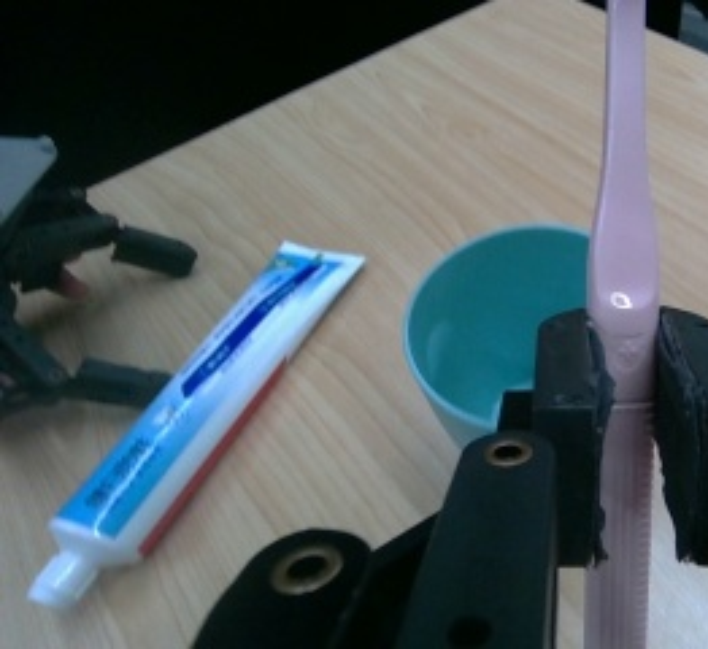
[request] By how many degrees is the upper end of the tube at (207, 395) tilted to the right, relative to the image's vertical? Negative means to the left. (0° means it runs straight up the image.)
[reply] 38
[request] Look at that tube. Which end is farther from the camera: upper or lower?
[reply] Upper.
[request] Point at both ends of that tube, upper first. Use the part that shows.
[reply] (330, 236) and (43, 603)
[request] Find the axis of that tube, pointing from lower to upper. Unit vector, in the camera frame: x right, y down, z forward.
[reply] (0.44, -0.72, 0.54)
